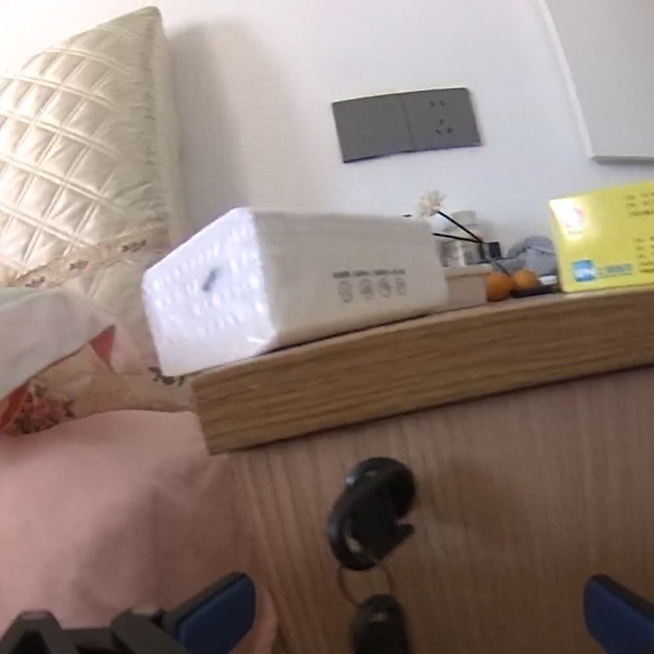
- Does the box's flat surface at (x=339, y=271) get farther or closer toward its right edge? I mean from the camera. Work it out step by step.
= Normal (right, down, forward): [0.72, -0.20, -0.66]
Result: Farther
